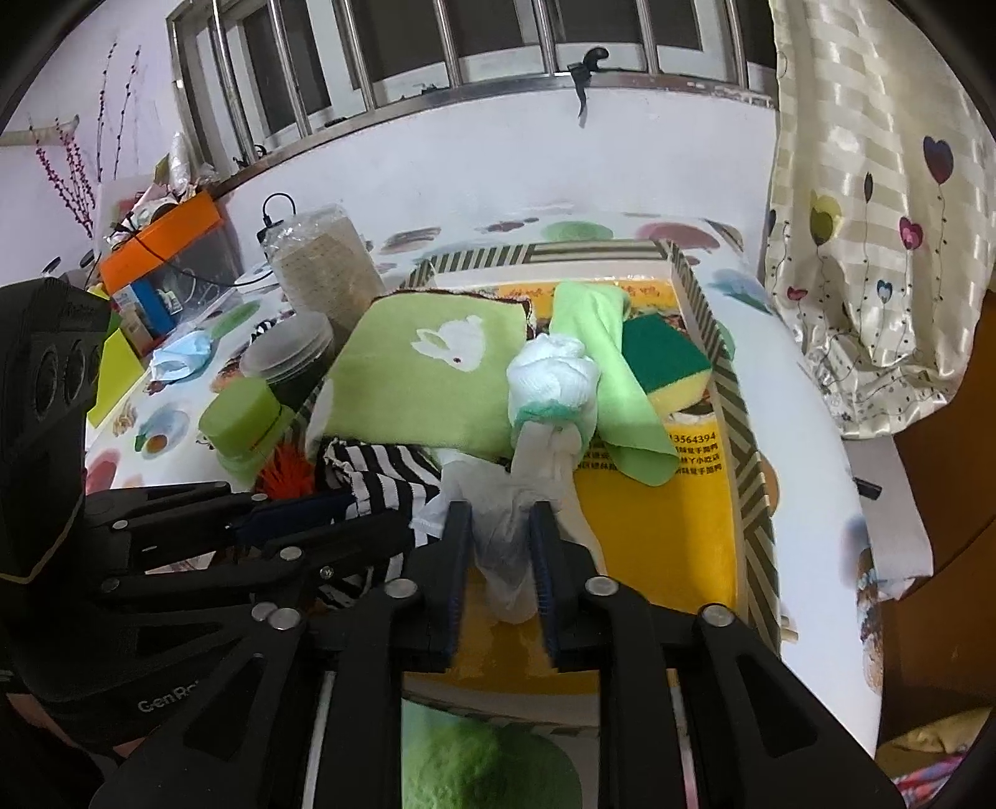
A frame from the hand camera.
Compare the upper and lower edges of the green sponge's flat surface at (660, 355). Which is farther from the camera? Upper.
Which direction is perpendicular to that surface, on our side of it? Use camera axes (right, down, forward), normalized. (-0.05, -0.68, -0.73)
